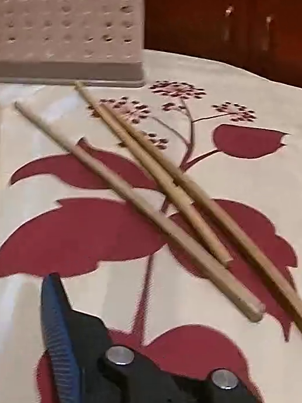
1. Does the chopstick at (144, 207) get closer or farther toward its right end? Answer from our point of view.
Closer
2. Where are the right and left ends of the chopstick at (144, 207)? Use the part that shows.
(261, 317) and (14, 105)
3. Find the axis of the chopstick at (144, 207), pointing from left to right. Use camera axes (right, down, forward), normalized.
x=0.65, y=0.51, z=-0.56
